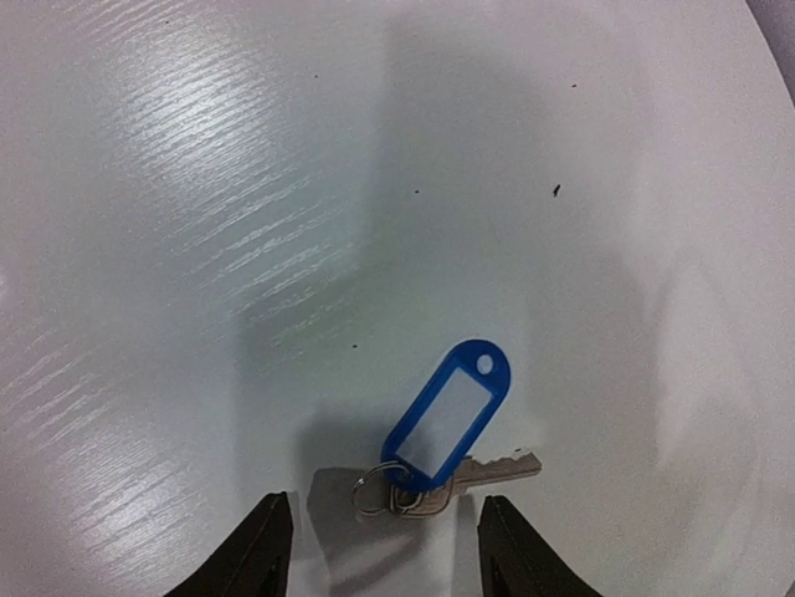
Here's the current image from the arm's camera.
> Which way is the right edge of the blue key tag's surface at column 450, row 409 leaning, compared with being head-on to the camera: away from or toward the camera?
Away.
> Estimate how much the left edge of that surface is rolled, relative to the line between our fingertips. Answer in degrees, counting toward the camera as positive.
17
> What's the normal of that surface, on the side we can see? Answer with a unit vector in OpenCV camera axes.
(0.30, -0.01, -0.95)
